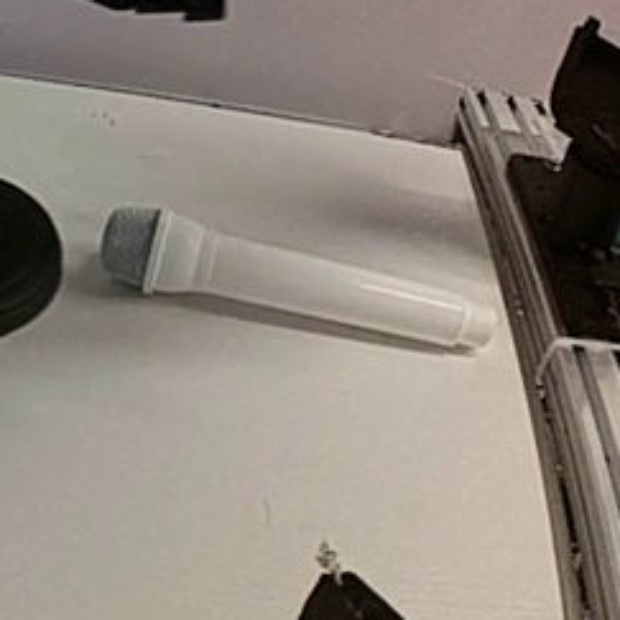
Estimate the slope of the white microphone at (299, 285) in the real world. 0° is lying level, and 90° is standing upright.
4 degrees

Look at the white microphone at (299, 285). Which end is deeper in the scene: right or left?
The right end

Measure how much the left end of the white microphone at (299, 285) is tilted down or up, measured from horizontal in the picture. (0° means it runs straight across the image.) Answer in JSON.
{"direction": "up", "degrees": 13}

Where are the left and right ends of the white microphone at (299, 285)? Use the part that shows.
(102, 238) and (495, 331)

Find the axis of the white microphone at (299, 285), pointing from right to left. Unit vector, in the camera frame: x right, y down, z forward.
[-0.96, -0.23, -0.18]

